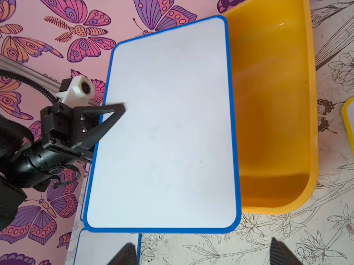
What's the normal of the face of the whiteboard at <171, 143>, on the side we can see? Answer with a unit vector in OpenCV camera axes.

x=-0.42, y=-0.36, z=-0.83

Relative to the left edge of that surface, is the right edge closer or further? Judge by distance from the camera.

closer

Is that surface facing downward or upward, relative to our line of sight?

up

